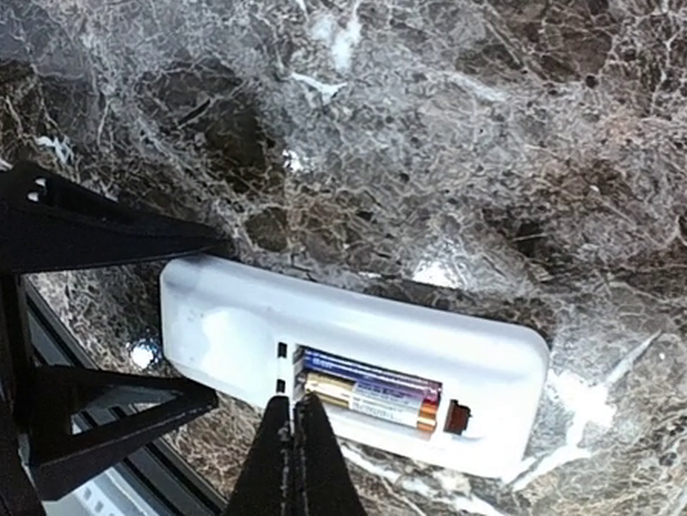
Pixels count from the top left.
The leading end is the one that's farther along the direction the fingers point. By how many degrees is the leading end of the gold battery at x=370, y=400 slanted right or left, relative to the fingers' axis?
60° left
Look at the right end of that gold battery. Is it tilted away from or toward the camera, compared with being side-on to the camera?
Toward the camera
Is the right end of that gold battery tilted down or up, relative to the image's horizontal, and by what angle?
15° down
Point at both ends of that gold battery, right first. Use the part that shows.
x=438, y=417 and x=303, y=380
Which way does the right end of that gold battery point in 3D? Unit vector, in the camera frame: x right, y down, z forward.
(0.90, 0.17, -0.40)
